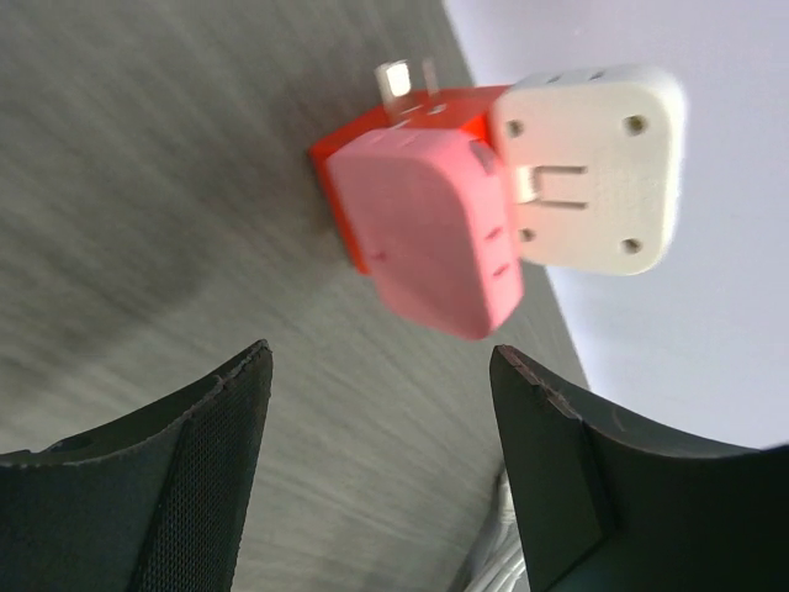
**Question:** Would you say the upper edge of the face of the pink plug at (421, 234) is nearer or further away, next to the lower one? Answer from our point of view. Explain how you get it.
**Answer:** Normal (right, down, forward): x=-0.64, y=0.58, z=-0.51
Result: Nearer

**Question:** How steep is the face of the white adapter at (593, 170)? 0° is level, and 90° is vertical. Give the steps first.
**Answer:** Normal (right, down, forward): x=-0.59, y=0.60, z=-0.54
Up: x=0.73, y=0.21, z=-0.65
Result: 88°

